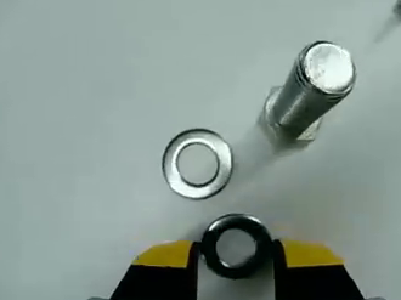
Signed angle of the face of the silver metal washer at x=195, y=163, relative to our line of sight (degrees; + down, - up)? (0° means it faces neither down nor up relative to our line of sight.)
-3
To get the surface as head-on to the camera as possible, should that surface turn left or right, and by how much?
Turn it right by 10 degrees
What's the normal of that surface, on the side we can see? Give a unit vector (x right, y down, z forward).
(-0.15, -0.10, -0.98)
